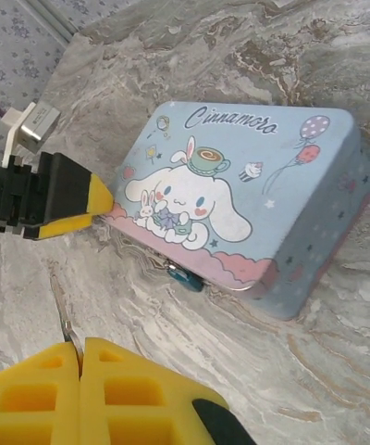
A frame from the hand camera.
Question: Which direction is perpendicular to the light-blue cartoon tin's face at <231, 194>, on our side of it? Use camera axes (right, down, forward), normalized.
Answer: (-0.56, -0.35, -0.75)

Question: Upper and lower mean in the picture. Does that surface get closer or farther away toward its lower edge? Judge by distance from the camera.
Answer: closer

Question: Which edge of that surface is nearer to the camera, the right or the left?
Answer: right

